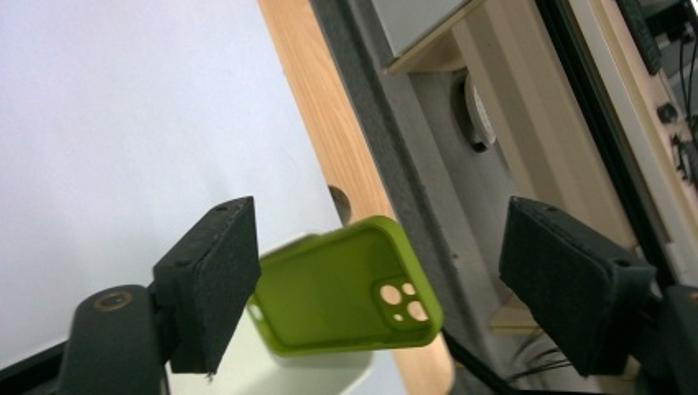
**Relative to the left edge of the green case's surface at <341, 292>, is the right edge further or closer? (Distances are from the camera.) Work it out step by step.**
Normal (right, down, forward): (-0.51, 0.34, -0.79)
Result: closer

